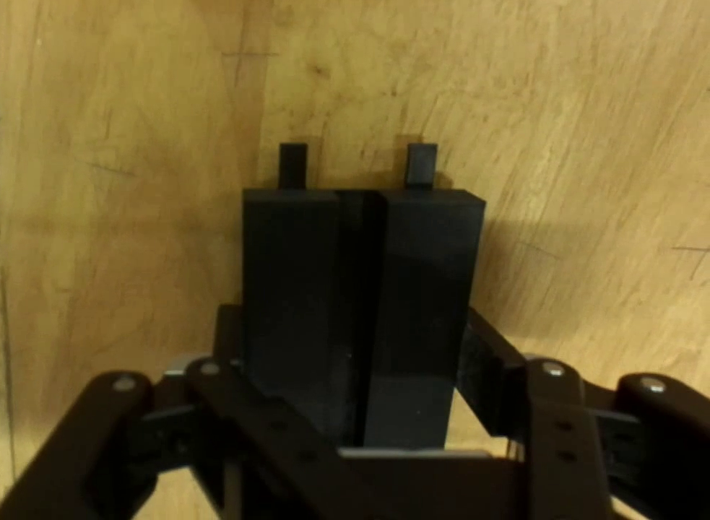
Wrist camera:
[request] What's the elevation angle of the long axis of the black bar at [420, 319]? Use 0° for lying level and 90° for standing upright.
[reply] 0 degrees
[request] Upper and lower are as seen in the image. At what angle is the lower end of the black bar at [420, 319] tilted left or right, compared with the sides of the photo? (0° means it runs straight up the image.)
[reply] left by 7 degrees
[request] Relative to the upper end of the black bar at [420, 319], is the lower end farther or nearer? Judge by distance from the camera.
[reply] farther
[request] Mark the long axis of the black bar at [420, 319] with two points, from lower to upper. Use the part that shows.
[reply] [403, 454] and [437, 188]
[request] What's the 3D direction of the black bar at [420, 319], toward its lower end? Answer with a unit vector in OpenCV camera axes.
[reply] [-0.07, 0.94, 0.33]
